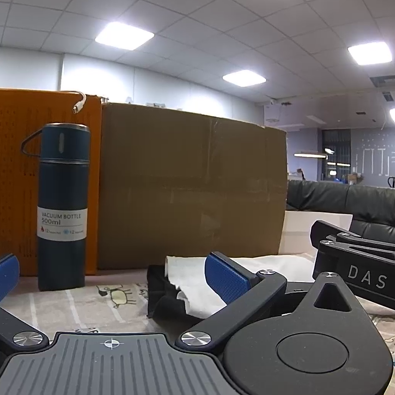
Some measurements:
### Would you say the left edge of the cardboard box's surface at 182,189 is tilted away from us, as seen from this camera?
No

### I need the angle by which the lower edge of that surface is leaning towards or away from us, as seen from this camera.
Away from us by 3 degrees

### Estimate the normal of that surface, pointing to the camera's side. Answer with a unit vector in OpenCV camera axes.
x=0.50, y=0.08, z=-0.86

